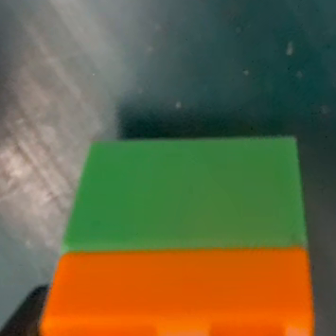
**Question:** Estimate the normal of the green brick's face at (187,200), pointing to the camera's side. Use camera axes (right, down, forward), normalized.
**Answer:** (-0.04, -0.74, -0.67)

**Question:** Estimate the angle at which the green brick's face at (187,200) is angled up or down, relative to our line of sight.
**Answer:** Up by 45°.

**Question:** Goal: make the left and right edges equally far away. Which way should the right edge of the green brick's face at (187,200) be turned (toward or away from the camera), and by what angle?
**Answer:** Turn it away from the camera by 2°.

